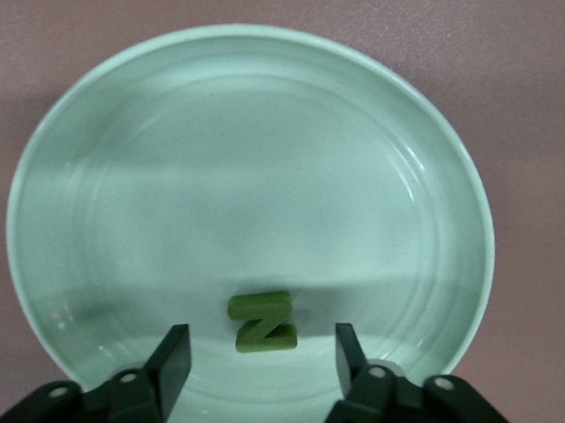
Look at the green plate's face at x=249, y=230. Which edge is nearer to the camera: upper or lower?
upper

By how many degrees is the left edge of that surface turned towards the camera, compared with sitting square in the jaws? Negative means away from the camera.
-2

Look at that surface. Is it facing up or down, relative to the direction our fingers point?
down

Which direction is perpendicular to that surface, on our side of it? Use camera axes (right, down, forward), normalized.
x=-0.03, y=0.33, z=-0.94

